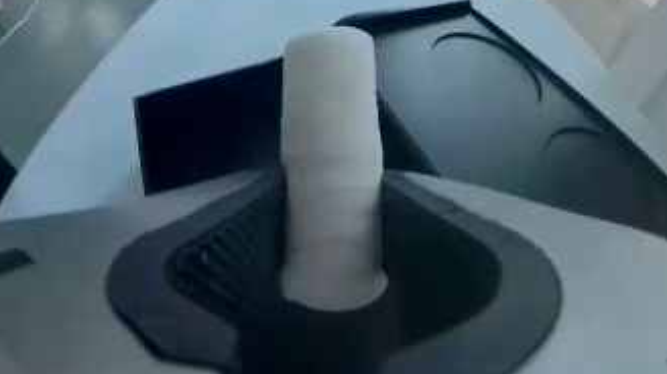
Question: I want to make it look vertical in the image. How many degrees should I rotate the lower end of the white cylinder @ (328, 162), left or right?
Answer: Turn it left by 3°.

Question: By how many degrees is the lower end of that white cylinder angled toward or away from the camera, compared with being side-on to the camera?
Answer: Away from the camera by 5°.

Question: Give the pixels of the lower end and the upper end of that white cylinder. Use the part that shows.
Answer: (336, 310) and (322, 28)

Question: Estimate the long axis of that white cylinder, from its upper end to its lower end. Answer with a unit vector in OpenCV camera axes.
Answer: x=0.05, y=0.99, z=0.14

